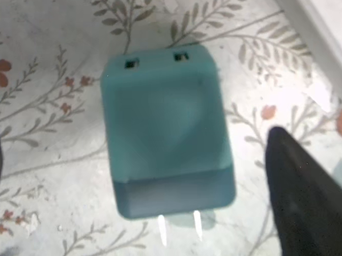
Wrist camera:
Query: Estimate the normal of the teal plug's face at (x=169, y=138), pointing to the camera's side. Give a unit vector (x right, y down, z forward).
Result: x=0.06, y=0.32, z=-0.95
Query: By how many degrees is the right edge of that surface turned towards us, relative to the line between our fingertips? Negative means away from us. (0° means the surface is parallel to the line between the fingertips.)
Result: 3
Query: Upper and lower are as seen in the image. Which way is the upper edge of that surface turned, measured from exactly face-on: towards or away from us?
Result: towards
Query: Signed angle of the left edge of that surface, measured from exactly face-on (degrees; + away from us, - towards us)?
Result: -3
